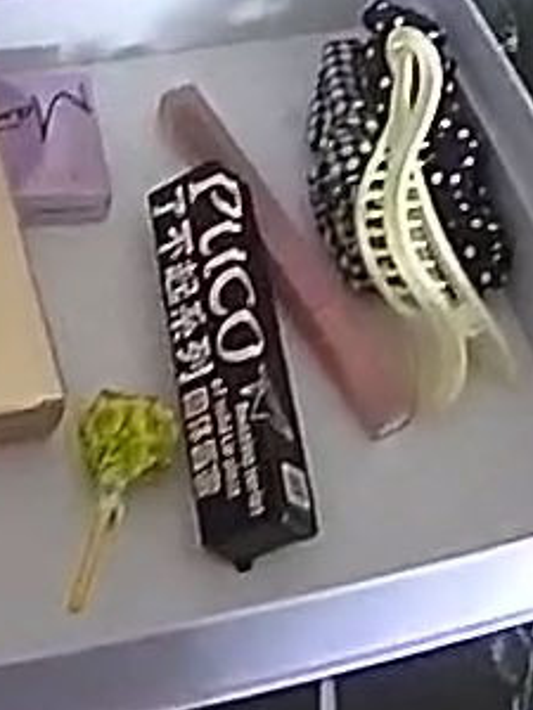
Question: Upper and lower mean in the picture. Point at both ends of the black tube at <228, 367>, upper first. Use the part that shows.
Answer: <191, 168> and <261, 567>

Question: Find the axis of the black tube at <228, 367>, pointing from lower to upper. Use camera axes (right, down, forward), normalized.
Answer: [-0.17, -0.85, 0.49]

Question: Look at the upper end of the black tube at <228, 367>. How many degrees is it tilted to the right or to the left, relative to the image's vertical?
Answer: 10° left

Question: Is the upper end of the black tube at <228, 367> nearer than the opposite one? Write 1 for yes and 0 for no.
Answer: 0

